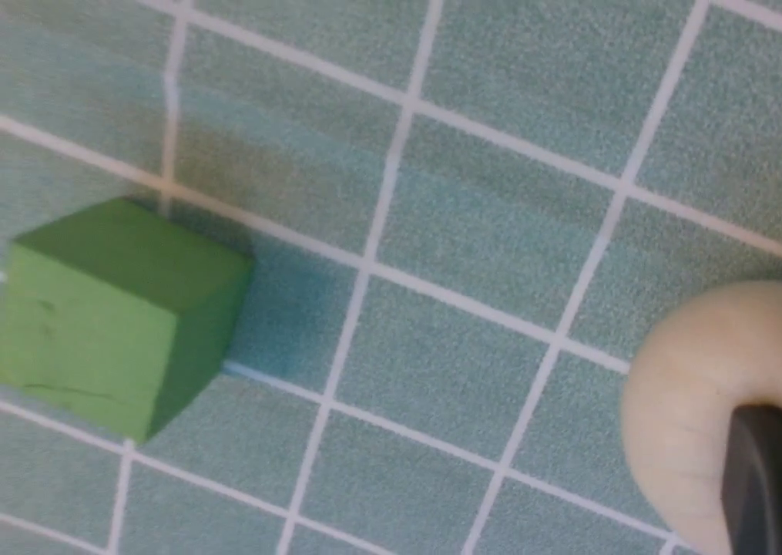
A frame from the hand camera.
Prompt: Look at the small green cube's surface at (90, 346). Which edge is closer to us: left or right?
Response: Right.

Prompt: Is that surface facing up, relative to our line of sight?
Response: No.

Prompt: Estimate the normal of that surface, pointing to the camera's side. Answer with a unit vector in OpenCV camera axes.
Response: x=-0.27, y=0.37, z=-0.89

